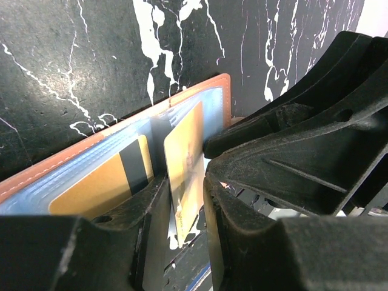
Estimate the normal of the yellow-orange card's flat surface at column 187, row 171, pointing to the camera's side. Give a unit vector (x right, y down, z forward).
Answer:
(0.90, 0.17, -0.39)
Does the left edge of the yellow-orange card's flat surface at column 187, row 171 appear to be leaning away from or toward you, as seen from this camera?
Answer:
Toward.
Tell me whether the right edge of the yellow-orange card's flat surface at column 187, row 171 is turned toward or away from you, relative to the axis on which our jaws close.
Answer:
Away.
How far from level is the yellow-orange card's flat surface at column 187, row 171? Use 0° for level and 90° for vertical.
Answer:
16 degrees.
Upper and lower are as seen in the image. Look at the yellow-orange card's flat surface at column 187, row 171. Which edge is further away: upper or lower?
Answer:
Lower.
